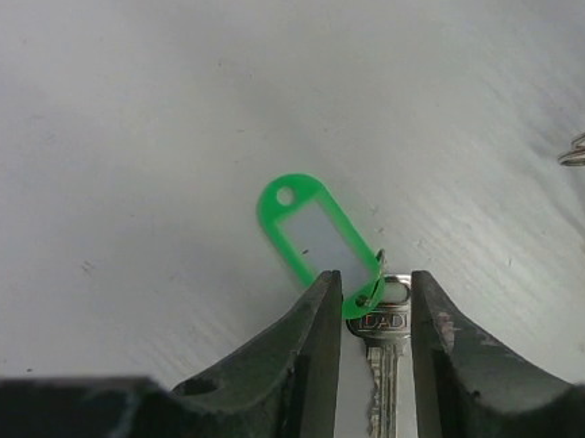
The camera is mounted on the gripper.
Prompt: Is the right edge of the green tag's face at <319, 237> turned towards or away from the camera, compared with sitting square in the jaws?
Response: Away

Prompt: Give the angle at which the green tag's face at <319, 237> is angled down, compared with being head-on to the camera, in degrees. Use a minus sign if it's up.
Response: -3

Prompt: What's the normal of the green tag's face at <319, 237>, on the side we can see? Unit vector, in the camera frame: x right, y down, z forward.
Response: (-0.02, -0.08, -1.00)

